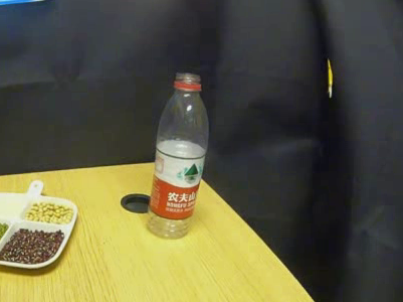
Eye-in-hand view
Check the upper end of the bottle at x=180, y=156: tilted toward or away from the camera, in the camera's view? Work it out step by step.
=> Ends: upper x=185, y=73; lower x=167, y=237
Axis, lower to upper (right, down, forward): x=0.13, y=-0.98, z=-0.13
Result: toward the camera
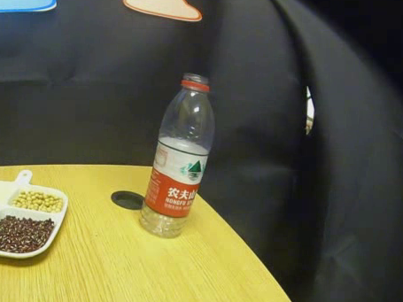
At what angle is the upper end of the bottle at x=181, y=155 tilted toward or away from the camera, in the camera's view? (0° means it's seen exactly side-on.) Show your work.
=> Ends: upper x=196, y=74; lower x=156, y=234
Axis, lower to upper (right, down, forward): x=0.27, y=-0.96, z=-0.01
Result: toward the camera by 3 deg
